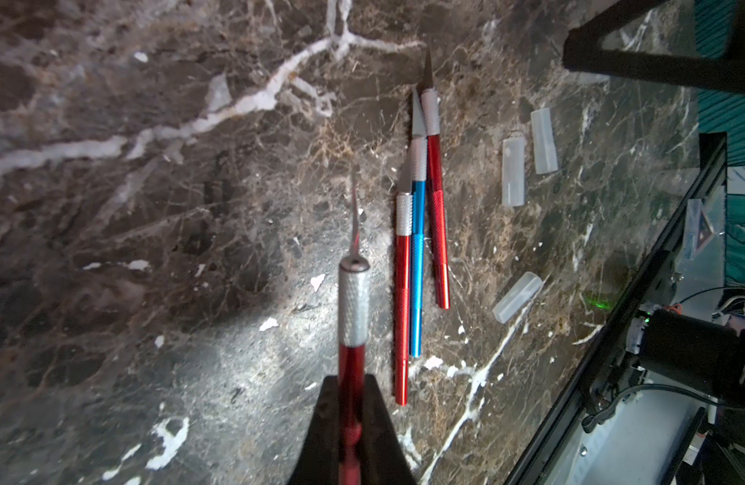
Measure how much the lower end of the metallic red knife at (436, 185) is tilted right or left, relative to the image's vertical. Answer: 4 degrees right
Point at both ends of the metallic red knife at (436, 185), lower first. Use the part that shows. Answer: (444, 308) and (426, 47)
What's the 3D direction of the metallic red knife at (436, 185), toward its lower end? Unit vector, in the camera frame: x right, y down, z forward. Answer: (0.12, 0.96, 0.26)
